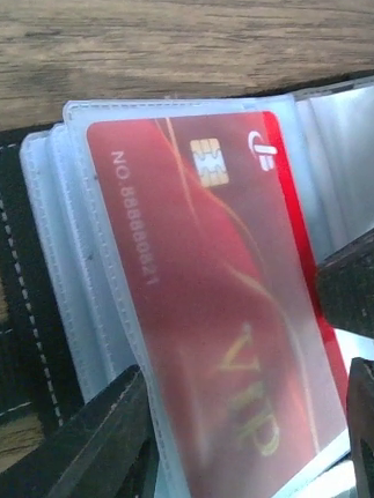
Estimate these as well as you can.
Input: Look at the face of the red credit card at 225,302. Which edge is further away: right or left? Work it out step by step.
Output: Normal (right, down, forward): [0.47, -0.13, -0.87]
Result: the right edge
